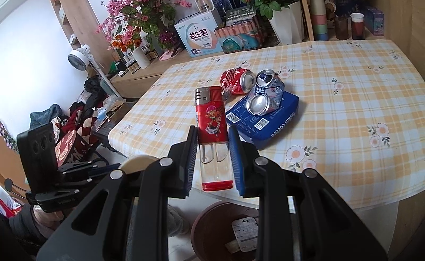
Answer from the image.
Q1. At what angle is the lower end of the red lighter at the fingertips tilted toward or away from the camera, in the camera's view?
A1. 7 degrees toward the camera

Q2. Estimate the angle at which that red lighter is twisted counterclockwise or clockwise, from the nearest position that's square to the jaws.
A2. 7 degrees counterclockwise

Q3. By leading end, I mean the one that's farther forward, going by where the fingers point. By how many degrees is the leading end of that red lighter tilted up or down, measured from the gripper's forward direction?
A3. 52 degrees up

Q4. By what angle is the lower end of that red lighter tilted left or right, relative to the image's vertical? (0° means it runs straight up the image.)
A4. 5 degrees right

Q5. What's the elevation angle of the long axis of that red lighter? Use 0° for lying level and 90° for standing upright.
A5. 31 degrees

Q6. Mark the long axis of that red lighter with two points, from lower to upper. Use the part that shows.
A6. column 218, row 190 and column 208, row 86

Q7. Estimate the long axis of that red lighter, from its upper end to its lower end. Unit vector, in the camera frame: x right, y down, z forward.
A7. x=0.09, y=0.98, z=-0.16

